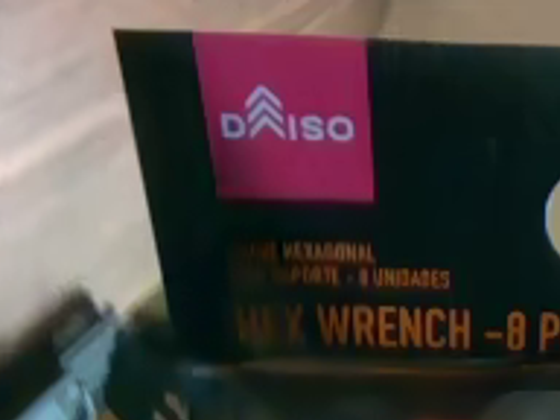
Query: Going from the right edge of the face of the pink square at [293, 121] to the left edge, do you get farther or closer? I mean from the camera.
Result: farther
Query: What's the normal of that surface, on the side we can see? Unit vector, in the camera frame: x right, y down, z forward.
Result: (-0.21, 0.16, -0.96)
